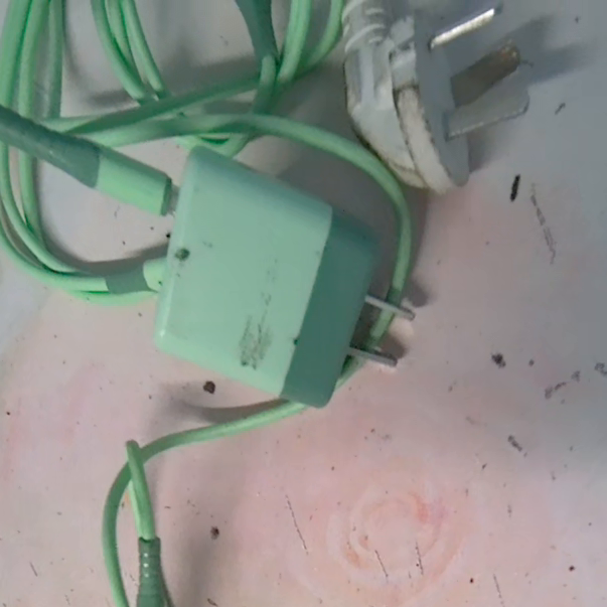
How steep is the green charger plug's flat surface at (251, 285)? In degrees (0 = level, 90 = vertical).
37 degrees
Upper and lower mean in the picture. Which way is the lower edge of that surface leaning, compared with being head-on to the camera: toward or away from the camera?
away
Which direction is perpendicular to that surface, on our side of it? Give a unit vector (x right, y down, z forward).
(0.04, 0.17, -0.99)
